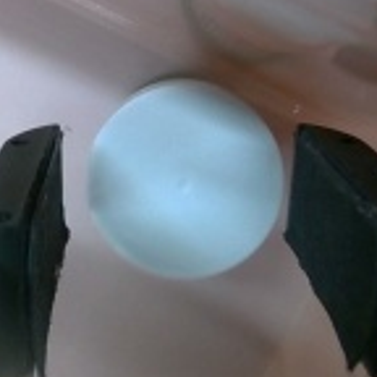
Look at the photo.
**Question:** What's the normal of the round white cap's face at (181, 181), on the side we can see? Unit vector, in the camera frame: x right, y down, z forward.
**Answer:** (0.02, 0.19, -0.98)

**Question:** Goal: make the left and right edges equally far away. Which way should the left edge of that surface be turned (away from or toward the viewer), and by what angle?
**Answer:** 0 degrees

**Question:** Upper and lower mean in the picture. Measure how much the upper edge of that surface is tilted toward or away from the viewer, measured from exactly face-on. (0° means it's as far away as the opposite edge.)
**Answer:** Toward the viewer by 10 degrees

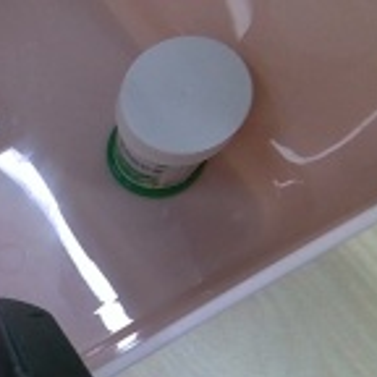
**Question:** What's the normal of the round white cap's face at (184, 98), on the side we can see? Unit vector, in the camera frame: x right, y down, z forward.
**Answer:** (0.19, -0.32, -0.93)

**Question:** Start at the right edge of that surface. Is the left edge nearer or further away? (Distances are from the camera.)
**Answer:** Nearer

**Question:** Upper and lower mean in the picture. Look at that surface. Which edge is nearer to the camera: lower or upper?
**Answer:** The lower edge

